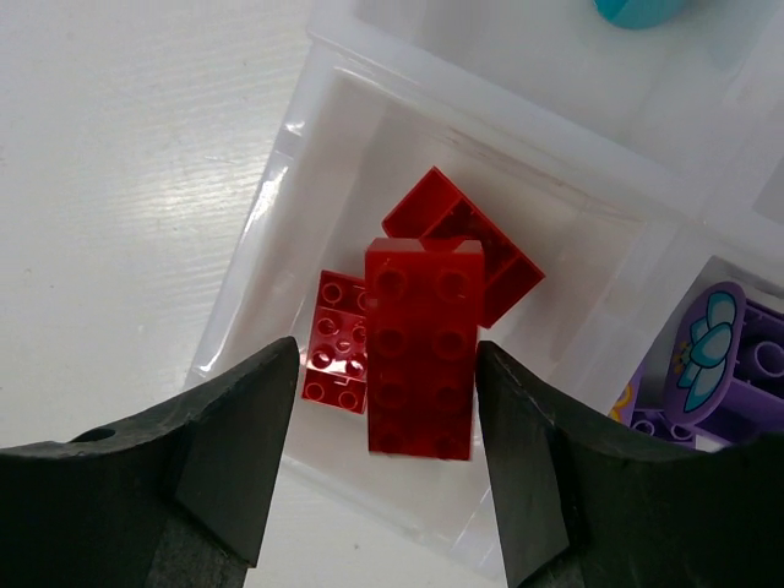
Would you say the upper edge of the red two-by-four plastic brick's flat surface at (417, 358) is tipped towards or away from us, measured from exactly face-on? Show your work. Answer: Normal (right, down, forward): (-0.09, 0.26, -0.96)
Result: towards
